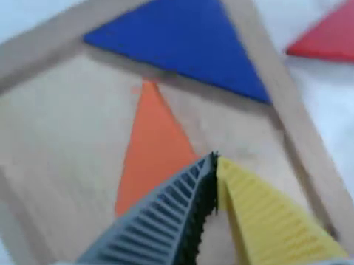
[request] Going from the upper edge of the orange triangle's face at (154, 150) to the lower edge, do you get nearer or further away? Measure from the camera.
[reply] Further away.
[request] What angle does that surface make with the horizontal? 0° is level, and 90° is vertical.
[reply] 2°.
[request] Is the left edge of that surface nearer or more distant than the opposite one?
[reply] More distant.
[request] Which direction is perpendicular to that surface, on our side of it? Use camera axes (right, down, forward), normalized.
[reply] x=-0.21, y=0.12, z=-0.97
